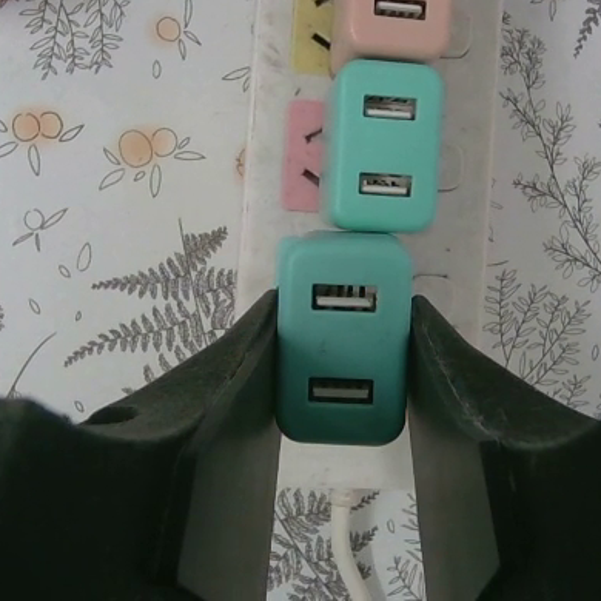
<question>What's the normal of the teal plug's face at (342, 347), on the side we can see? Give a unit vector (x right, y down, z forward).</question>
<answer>[-0.04, 0.09, -0.99]</answer>
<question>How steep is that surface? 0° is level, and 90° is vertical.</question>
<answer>4°.</answer>
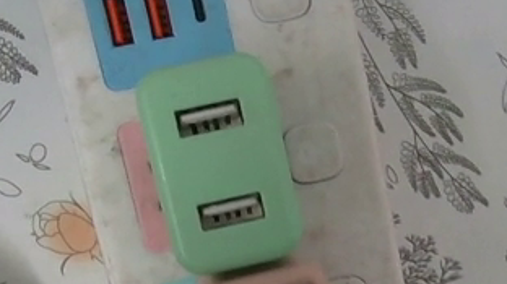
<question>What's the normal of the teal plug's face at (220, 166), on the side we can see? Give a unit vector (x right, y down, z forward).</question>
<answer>[0.03, -0.08, -1.00]</answer>
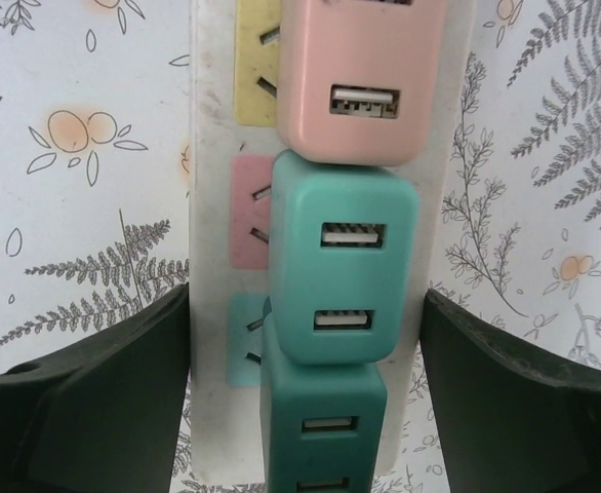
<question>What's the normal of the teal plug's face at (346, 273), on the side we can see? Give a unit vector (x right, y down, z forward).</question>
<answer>[0.10, 0.26, -0.96]</answer>
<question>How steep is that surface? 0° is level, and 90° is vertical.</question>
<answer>8°.</answer>
